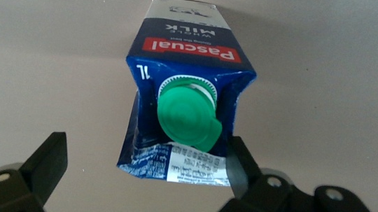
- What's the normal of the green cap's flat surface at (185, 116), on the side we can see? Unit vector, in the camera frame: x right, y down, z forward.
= (-0.02, 0.39, -0.92)
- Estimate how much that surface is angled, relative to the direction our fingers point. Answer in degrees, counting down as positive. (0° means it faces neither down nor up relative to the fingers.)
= 6
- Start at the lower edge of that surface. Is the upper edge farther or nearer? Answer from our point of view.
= nearer
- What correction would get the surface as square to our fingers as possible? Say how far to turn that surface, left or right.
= turn it 6 degrees right
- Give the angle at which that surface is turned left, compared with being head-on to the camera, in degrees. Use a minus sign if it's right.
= 2
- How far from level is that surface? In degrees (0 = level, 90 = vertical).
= 9 degrees
